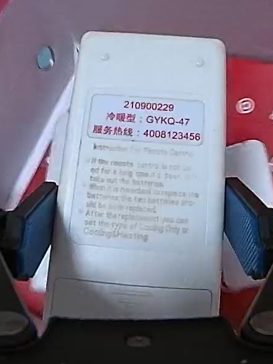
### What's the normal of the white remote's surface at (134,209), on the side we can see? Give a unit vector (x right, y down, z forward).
(-0.08, -0.17, -0.98)

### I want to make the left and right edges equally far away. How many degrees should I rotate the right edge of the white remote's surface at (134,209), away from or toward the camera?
turn it 5° away from the camera

